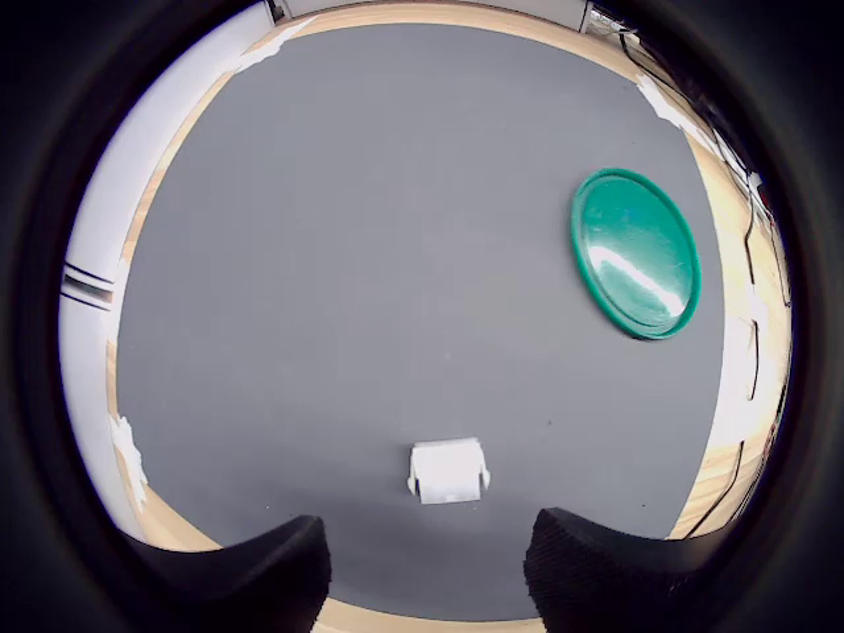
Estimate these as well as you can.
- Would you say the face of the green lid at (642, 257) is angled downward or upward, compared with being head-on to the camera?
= up
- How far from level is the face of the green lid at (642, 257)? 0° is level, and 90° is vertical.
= 1°
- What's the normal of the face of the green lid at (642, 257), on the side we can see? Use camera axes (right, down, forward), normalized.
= [-0.05, -0.14, -0.99]
